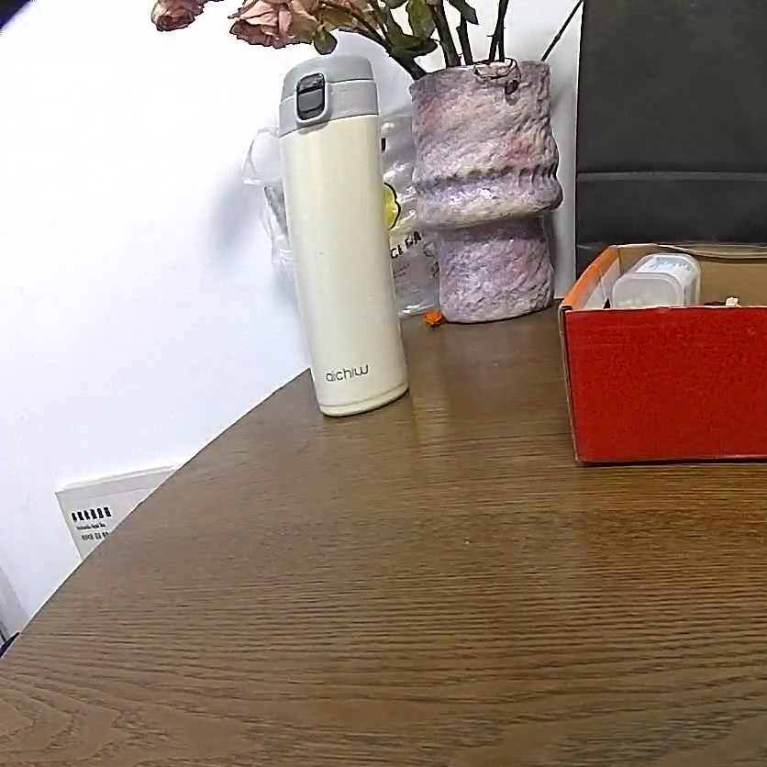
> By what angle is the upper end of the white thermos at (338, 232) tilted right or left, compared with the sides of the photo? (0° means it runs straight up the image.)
Left by 4°.
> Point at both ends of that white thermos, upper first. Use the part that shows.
(334, 52) and (361, 414)
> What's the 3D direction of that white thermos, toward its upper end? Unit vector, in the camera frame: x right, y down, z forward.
(-0.18, -0.95, -0.28)
